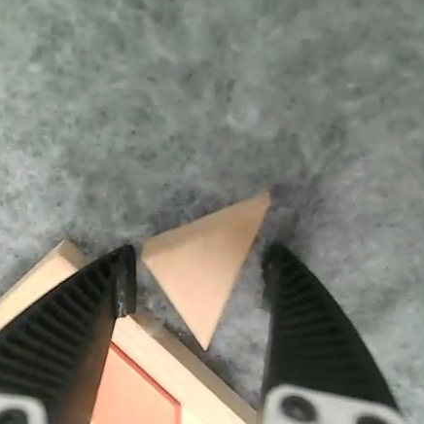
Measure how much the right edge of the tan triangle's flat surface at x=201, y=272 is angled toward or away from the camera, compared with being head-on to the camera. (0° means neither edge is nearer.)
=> 2 degrees away
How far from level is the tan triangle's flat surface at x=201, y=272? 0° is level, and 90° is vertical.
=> 4 degrees
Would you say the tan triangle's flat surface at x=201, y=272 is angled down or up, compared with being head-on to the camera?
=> down
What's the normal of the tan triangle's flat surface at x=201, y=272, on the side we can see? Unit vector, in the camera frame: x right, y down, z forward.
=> (0.05, 0.37, -0.93)
